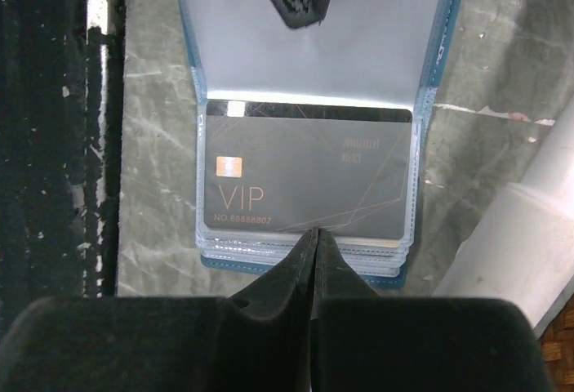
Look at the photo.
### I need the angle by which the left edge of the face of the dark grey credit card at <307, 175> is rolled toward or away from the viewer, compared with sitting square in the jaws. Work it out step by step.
Normal (right, down, forward): [-0.15, 0.10, -0.98]
Line between the fingertips: [0.99, 0.00, -0.13]
Result: Away by 1°.

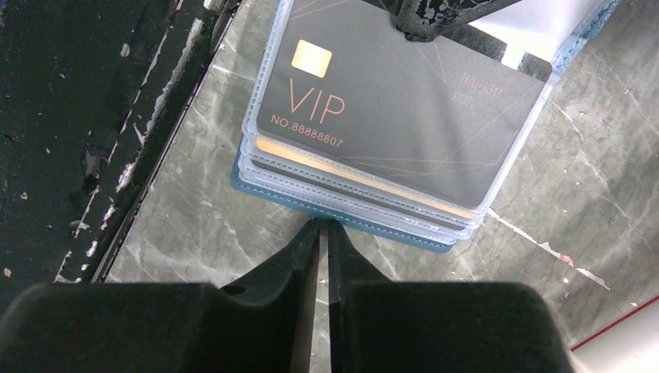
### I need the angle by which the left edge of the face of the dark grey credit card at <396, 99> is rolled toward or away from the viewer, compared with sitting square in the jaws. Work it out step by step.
Normal (right, down, forward): [0.05, 0.33, -0.94]
Line between the fingertips: [1.00, 0.00, -0.02]
Result: Toward by 4°.

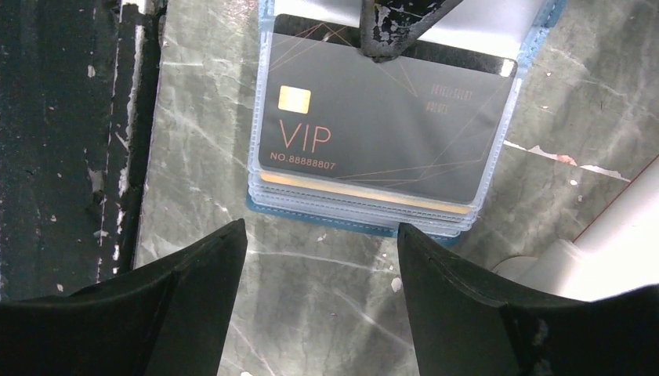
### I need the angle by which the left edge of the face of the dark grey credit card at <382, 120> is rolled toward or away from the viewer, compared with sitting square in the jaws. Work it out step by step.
Normal (right, down, forward): [-0.06, 0.32, -0.95]
Line between the fingertips: [1.00, 0.00, -0.02]
Result: Away by 3°.

